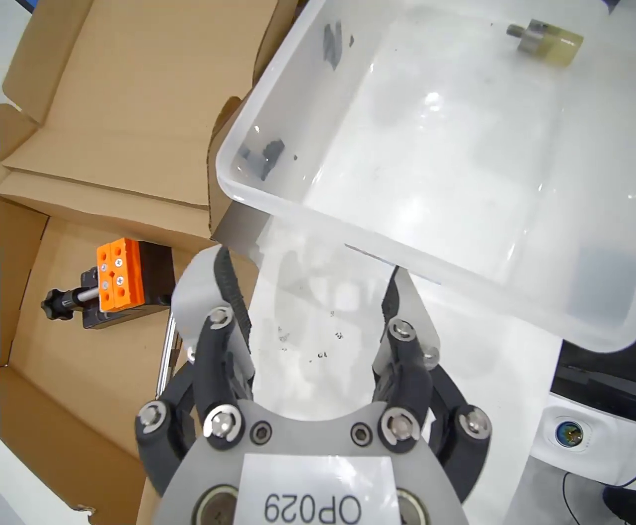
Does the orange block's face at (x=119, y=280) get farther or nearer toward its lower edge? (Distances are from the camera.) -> Nearer.
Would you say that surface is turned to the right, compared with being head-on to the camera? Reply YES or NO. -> NO
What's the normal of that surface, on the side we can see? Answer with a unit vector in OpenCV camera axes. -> (-0.13, -0.16, -0.98)
